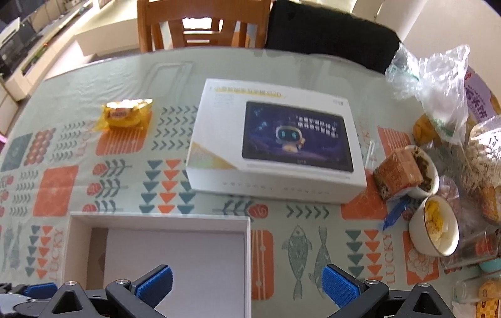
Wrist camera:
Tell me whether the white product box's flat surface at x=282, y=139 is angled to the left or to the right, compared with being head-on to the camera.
Right
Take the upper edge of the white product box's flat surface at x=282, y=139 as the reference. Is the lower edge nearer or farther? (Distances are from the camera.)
Nearer
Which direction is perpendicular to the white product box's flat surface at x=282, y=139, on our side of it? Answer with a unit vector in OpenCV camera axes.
[0.10, -0.53, -0.84]
